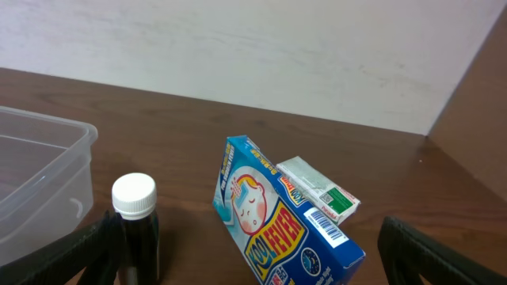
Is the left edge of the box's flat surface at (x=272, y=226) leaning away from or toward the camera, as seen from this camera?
Away.
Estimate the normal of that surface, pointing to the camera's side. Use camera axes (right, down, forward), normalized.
(-0.80, 0.05, -0.59)
